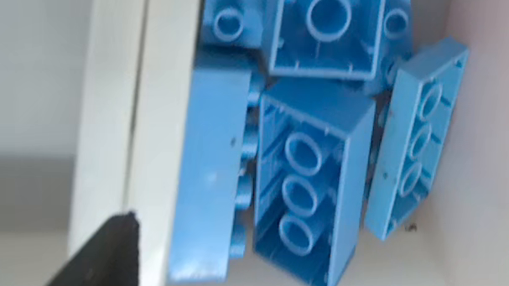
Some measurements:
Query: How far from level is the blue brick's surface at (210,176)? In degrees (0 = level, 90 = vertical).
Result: 0 degrees.
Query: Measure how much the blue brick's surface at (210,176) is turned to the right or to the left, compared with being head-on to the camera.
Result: Right by 4 degrees.
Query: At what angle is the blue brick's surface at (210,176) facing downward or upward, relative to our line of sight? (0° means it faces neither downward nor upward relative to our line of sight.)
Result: Down by 28 degrees.
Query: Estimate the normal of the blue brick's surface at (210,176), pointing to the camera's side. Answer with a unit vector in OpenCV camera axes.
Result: x=0.13, y=0.42, z=-0.90
